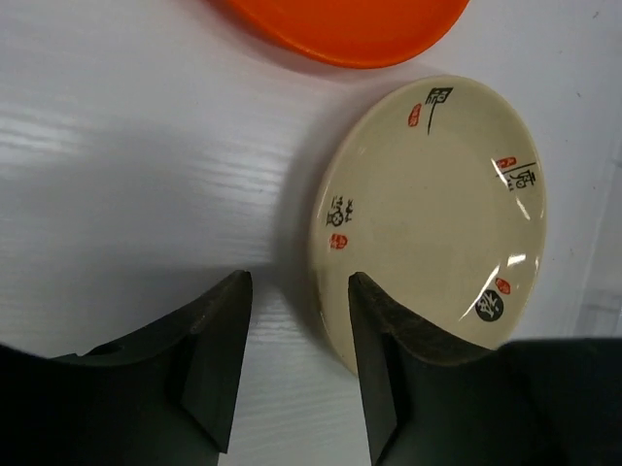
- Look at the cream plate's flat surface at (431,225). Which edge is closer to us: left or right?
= Left.
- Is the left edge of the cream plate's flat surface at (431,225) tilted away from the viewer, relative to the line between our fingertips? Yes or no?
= No.
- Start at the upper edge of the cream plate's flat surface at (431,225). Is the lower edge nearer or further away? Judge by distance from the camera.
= Further away.
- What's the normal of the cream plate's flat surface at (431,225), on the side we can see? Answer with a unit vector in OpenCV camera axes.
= [0.45, 0.14, -0.88]
